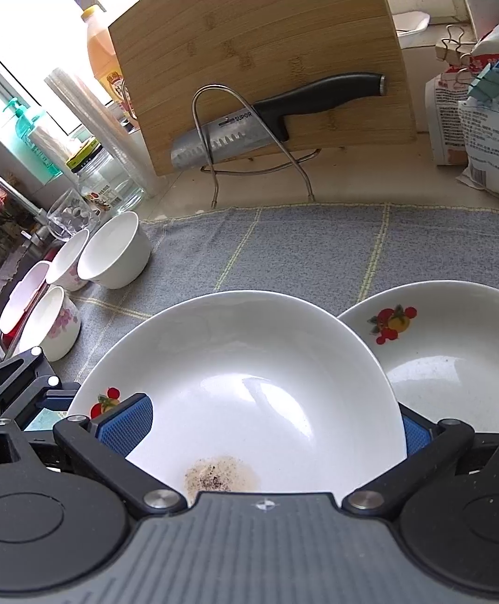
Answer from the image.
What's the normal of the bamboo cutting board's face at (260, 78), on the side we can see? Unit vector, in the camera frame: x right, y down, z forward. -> x=-0.58, y=0.55, z=-0.60
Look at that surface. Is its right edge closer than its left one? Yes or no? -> Yes.
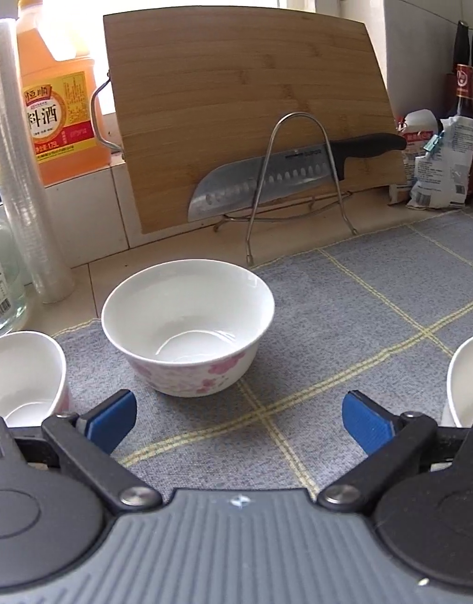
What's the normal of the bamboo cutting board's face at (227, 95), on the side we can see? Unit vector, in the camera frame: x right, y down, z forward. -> x=0.36, y=0.17, z=-0.92
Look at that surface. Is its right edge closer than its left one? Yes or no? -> No.
